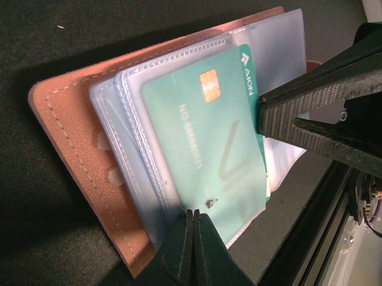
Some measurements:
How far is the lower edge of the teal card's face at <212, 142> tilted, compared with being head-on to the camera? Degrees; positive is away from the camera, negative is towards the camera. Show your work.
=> Normal (right, down, forward): x=0.65, y=0.13, z=-0.75
Result: 11
